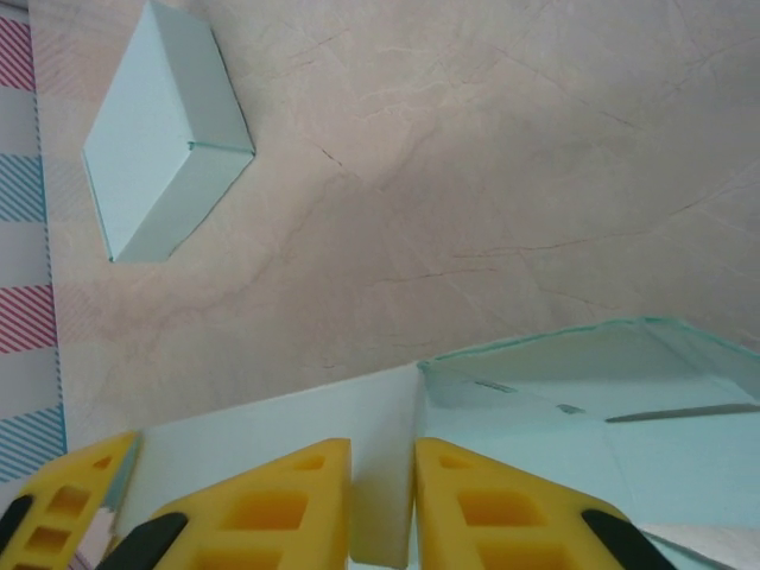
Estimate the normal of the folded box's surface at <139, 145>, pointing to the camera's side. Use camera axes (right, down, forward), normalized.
[-0.64, 0.10, -0.76]
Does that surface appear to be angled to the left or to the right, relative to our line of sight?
to the left
